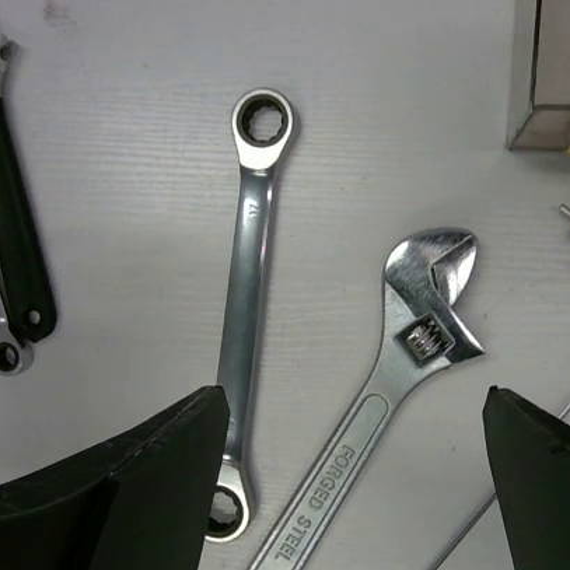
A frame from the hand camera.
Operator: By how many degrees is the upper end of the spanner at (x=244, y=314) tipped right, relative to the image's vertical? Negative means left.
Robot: 4
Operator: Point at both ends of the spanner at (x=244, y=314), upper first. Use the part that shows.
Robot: (x=262, y=88) and (x=227, y=541)
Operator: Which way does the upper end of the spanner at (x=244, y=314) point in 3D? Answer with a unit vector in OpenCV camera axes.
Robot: (0.09, -1.00, -0.02)
